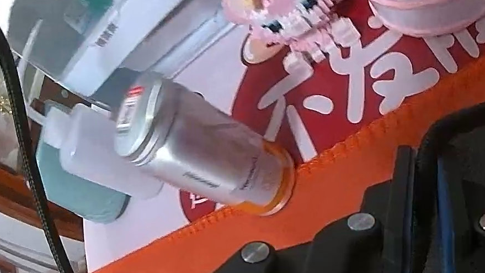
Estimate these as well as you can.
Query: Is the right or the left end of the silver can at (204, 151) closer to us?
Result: Left
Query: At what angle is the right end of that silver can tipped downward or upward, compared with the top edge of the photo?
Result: 27 degrees down
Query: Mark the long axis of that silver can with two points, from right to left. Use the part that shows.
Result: (292, 191) and (121, 103)
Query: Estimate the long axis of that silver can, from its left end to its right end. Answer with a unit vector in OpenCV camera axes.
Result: [0.73, 0.38, 0.57]
